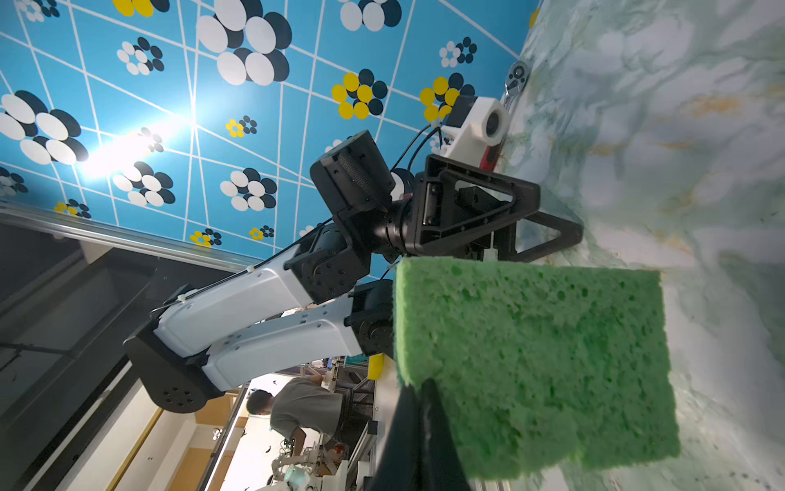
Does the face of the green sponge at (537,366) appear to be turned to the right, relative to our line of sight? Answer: yes
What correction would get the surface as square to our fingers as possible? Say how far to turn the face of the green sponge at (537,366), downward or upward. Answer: turn it downward by 38 deg
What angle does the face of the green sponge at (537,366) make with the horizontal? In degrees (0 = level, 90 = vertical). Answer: 86 deg
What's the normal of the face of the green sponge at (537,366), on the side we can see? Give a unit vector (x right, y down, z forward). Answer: x=0.14, y=-0.17, z=-0.98
